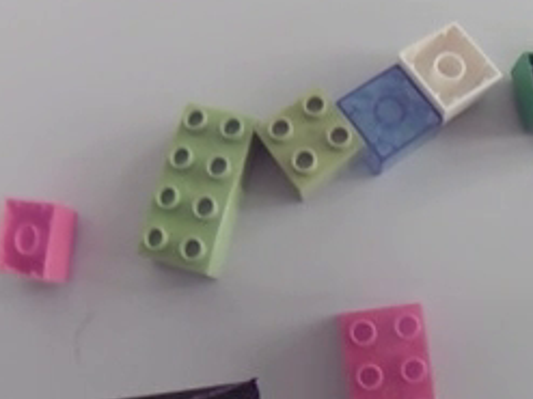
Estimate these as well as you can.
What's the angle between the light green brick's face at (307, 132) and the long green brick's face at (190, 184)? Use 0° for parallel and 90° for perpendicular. 2 degrees
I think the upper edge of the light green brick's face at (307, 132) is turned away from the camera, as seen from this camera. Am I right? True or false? True
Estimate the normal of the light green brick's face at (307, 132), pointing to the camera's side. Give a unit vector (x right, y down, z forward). (-0.15, -0.22, -0.96)
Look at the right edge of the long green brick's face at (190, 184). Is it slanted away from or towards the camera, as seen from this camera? Towards
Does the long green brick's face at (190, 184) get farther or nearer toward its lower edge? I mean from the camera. Nearer
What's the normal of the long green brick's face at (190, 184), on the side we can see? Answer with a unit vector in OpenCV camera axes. (-0.13, -0.24, -0.96)
